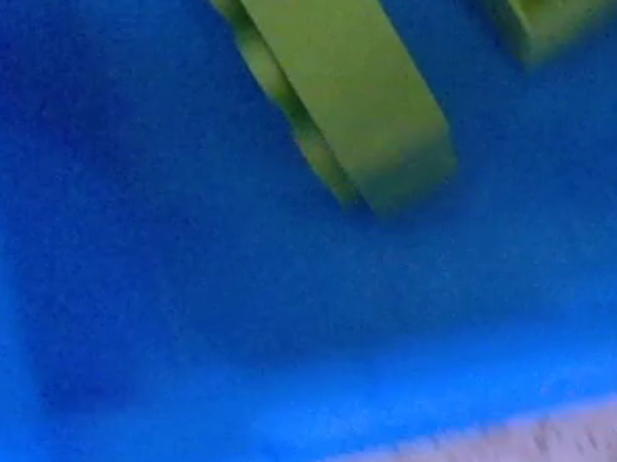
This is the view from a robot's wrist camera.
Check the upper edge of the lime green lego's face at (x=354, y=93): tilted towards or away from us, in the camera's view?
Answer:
Away
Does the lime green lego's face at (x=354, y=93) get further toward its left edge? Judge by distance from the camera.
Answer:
Yes
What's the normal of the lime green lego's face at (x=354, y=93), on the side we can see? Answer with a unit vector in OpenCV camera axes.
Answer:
x=-0.20, y=-0.16, z=-0.97
